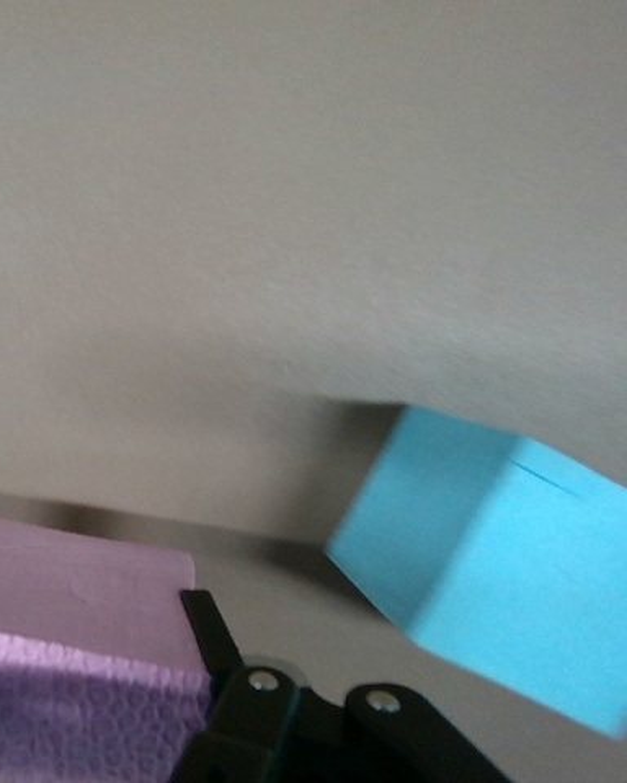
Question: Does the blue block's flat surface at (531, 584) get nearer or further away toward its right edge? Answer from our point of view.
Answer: further away

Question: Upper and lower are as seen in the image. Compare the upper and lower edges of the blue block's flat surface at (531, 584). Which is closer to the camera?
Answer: upper

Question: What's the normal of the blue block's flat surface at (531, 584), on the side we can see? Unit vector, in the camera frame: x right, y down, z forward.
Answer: [0.29, 0.10, -0.95]

